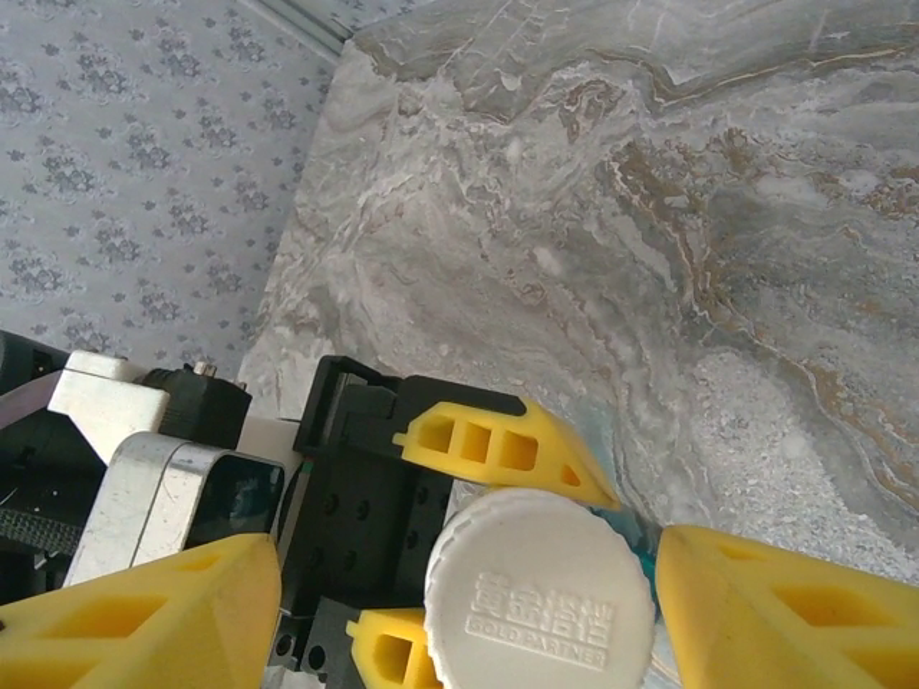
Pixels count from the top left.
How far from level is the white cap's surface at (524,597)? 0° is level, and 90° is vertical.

39°

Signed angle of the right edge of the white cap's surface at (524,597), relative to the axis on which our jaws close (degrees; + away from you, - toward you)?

-4

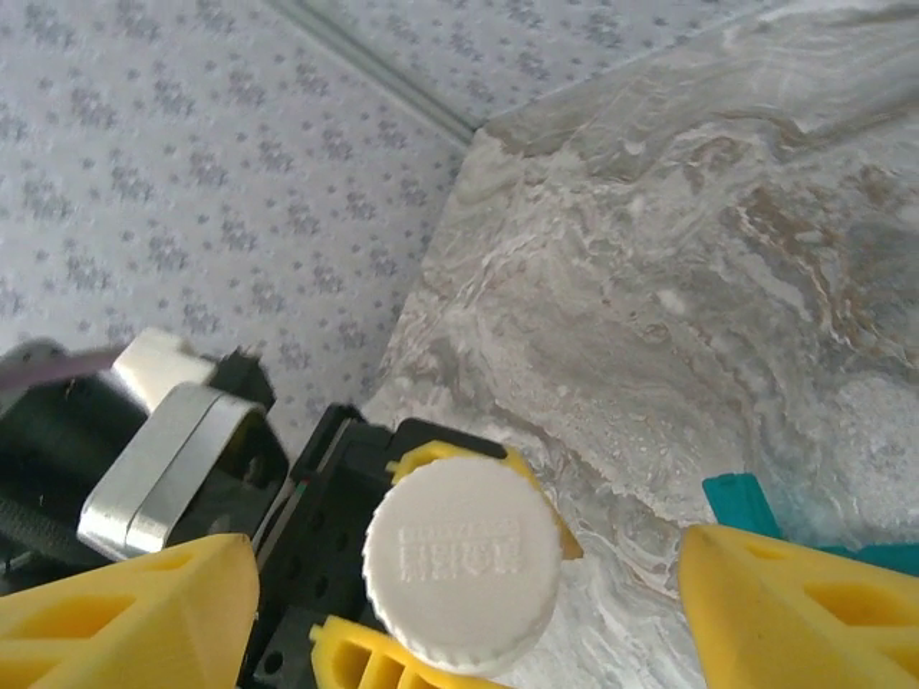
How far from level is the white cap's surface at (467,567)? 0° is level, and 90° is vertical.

48°

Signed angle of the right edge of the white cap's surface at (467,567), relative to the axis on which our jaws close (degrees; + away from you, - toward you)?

-2

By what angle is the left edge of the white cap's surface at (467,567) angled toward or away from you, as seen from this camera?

2° away from me

